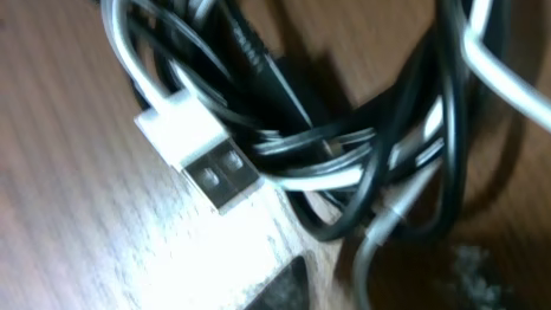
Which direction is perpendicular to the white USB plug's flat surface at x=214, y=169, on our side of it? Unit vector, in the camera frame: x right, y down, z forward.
x=0.01, y=0.02, z=-1.00
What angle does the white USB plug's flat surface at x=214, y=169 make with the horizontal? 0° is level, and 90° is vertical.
23 deg.
